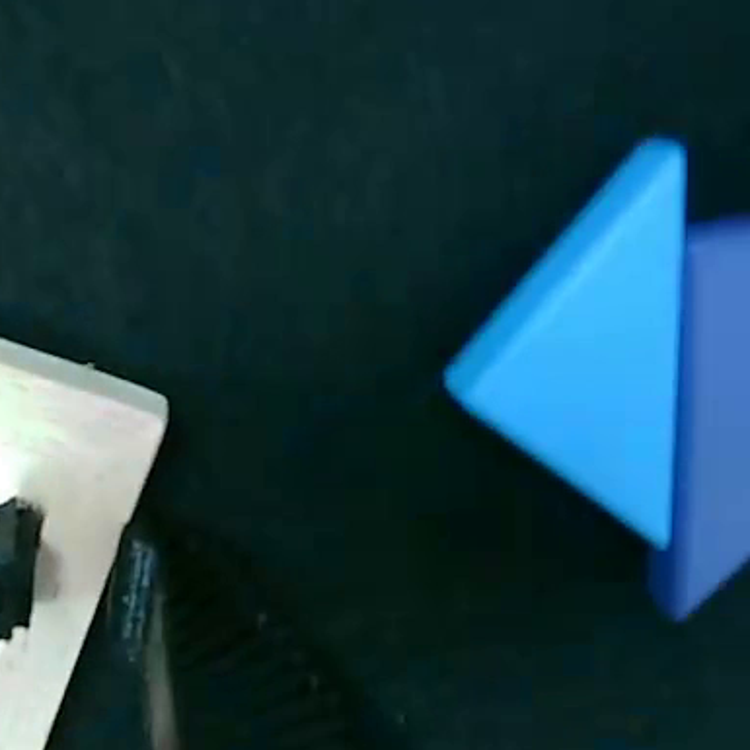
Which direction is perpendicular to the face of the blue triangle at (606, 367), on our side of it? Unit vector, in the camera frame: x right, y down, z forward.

[0.21, 0.32, -0.92]

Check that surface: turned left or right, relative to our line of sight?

right

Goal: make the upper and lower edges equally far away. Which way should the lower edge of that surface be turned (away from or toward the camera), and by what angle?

turn it 20 degrees toward the camera

